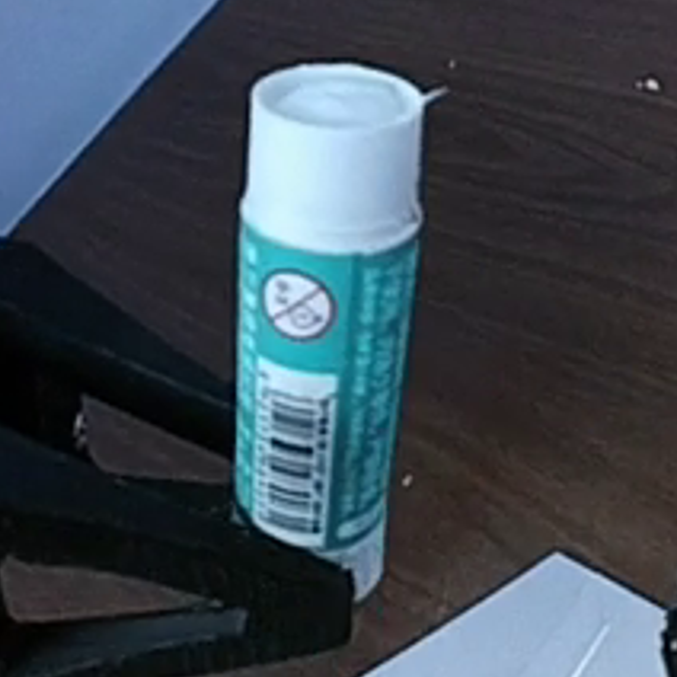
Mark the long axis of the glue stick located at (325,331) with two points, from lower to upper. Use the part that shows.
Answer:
(308,596) and (337,66)
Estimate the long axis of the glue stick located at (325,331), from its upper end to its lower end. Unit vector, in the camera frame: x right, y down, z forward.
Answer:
[-0.05, 0.84, 0.54]
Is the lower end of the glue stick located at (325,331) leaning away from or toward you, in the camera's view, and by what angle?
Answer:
Away by 34°
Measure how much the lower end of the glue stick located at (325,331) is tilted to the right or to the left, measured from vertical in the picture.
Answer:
Left by 3°
